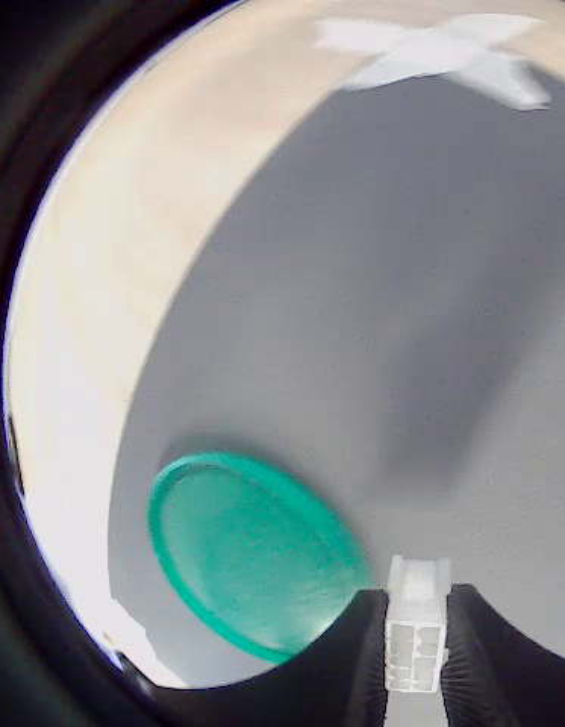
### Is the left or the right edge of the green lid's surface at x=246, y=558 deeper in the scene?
The left edge

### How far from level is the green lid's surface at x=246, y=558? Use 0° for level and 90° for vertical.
0 degrees

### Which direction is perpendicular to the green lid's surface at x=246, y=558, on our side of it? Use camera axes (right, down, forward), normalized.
[-0.37, -0.02, -0.93]

